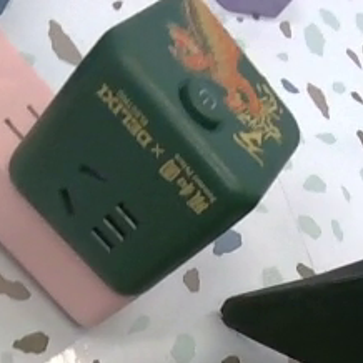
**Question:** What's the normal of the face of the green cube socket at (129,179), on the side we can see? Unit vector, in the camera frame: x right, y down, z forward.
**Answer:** x=-0.36, y=0.37, z=-0.85

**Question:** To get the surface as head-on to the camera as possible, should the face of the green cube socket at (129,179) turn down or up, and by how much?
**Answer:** Turn it 24 deg up.

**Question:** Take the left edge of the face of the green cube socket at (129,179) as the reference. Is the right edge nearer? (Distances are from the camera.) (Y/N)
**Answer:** Y

